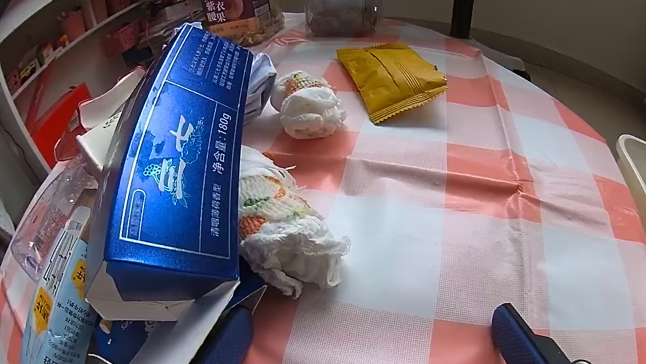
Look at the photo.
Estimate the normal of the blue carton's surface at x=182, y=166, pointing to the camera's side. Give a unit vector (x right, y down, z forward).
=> (0.71, -0.44, -0.55)
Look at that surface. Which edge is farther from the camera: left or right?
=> right
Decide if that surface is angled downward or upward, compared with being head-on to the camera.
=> up
